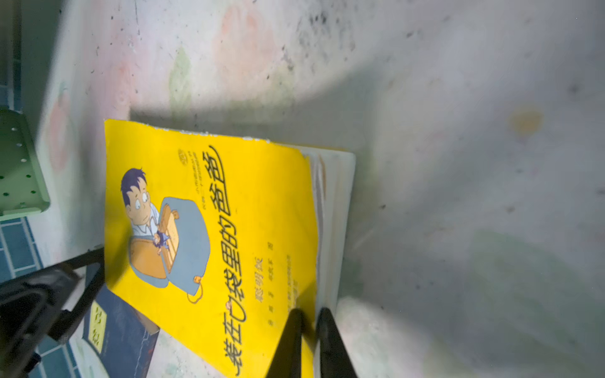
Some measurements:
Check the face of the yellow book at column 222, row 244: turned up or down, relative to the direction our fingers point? up
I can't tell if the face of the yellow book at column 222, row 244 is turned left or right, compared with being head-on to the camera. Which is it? left
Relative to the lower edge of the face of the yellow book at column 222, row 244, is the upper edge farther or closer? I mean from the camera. closer
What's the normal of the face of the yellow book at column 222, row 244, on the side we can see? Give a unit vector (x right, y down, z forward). (-0.53, 0.11, -0.84)
